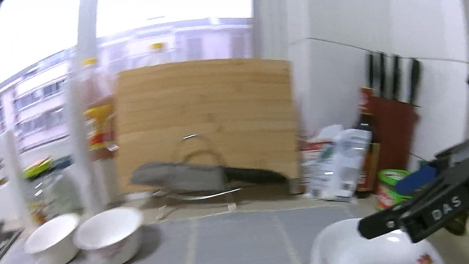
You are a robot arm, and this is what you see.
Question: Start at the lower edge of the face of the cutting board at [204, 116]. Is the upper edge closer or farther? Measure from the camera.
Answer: farther

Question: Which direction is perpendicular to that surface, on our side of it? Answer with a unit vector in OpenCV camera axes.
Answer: x=0.10, y=-0.16, z=-0.98

